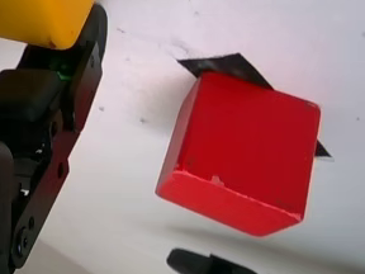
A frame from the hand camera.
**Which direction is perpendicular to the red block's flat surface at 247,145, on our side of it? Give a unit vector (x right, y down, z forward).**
[0.21, -0.32, -0.92]

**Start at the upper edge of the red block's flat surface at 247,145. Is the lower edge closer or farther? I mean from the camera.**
Closer.

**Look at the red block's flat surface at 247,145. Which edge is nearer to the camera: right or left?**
Left.

